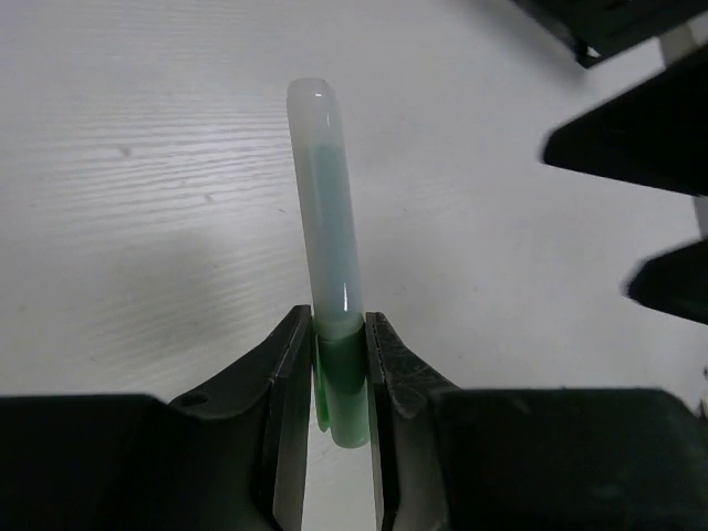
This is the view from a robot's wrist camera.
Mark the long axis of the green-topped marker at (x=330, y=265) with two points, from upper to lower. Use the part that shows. (x=308, y=79) and (x=353, y=447)
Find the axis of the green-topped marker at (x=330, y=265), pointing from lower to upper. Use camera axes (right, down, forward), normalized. [-0.12, -0.99, -0.07]
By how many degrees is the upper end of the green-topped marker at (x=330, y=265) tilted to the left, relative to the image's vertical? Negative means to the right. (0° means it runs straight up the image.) 7
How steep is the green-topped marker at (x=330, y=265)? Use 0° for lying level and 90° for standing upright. 6°
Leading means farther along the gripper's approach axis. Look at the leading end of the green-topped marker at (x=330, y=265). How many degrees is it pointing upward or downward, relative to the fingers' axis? upward by 44°
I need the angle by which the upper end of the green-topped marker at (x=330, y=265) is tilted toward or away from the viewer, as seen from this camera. toward the viewer by 5°
